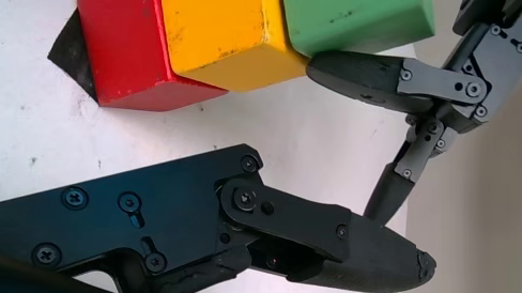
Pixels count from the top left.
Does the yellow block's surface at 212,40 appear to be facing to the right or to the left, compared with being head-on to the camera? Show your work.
Normal (right, down, forward): x=-0.49, y=-0.01, z=-0.87
Result: left
